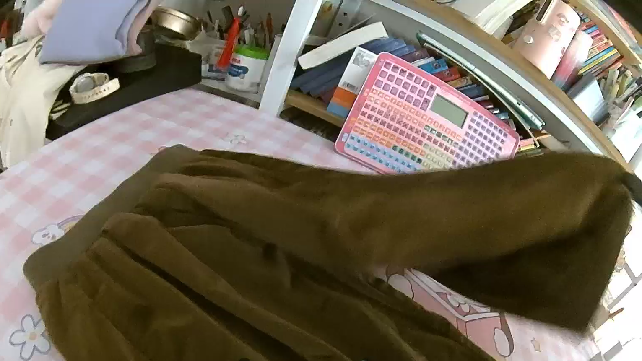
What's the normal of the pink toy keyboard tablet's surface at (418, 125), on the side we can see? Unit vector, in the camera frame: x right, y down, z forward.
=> [-0.01, 0.02, -1.00]
